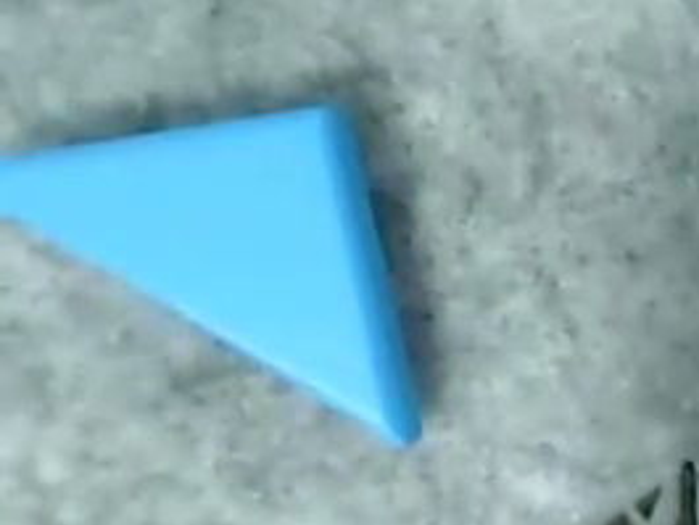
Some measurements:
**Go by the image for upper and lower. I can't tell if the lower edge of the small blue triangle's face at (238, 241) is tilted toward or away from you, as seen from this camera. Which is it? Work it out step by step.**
Normal (right, down, forward): x=-0.34, y=0.16, z=-0.93
Result: Away from me.

